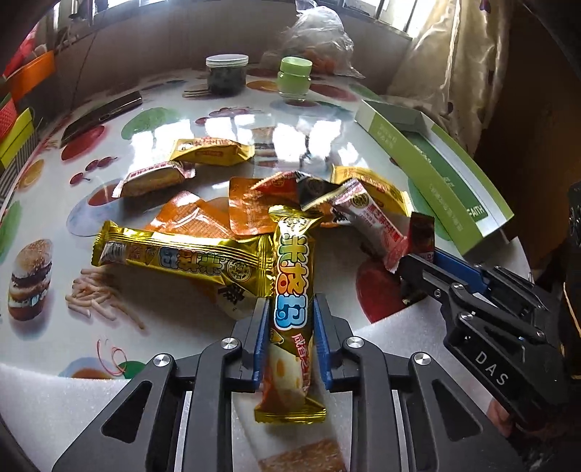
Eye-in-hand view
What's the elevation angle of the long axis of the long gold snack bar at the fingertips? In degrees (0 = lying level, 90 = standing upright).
4°

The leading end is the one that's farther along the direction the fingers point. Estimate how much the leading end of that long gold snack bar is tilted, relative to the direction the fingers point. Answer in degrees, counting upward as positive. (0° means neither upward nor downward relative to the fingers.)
47

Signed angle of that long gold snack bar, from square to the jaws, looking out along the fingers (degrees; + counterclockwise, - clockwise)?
-4

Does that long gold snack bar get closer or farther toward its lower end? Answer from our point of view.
Closer

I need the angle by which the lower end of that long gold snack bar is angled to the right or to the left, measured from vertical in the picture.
Left by 3°

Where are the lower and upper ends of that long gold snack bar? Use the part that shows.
(285,423) and (296,206)

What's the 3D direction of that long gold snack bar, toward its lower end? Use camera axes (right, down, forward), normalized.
[-0.05, 0.87, -0.49]

